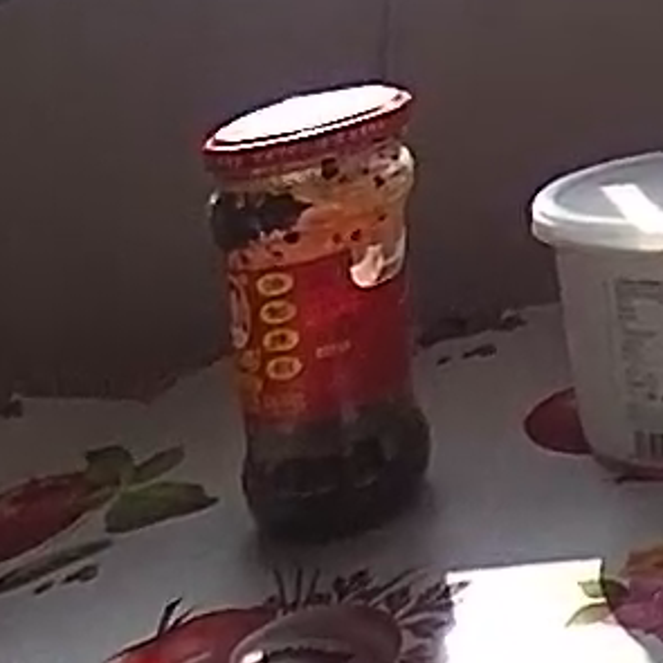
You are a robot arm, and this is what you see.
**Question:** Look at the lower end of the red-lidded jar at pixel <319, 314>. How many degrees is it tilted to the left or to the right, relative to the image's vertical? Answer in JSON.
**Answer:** {"direction": "right", "degrees": 4}

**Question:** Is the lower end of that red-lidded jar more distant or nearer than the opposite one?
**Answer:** More distant.

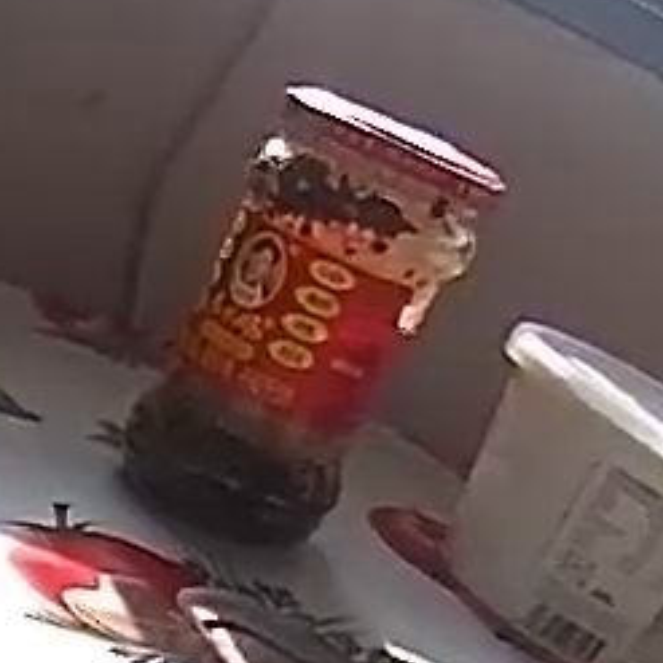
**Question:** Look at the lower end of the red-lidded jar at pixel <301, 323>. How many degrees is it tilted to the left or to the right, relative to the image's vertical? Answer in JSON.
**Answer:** {"direction": "left", "degrees": 28}

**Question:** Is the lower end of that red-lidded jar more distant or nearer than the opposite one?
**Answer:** More distant.

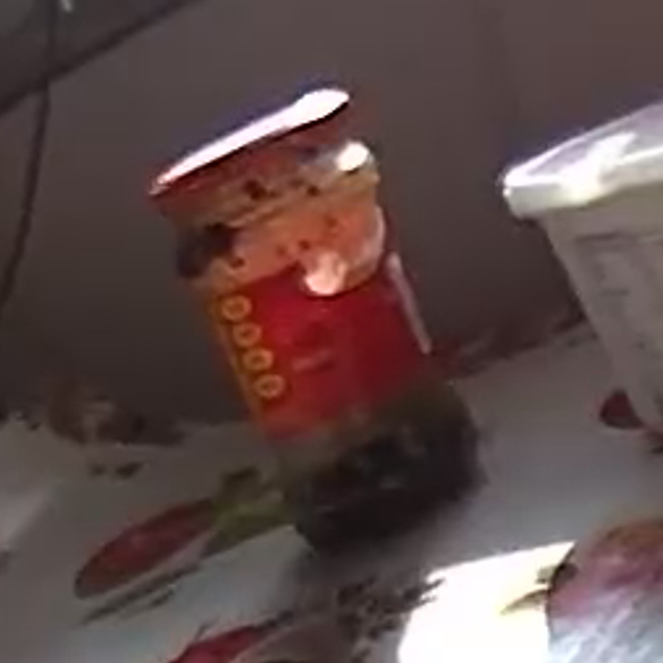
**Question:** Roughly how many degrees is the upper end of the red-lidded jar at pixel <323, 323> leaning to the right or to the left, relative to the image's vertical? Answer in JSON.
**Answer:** {"direction": "left", "degrees": 23}

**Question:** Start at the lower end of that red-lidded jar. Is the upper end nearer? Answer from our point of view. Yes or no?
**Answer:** Yes.

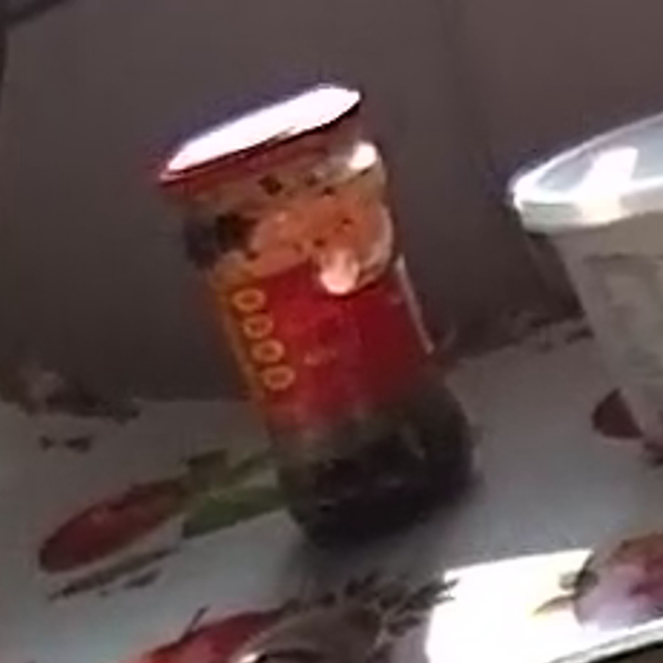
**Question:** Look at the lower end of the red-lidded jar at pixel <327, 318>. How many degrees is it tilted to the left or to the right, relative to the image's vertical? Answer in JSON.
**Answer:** {"direction": "right", "degrees": 20}

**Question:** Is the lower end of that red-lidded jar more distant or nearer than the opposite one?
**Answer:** More distant.

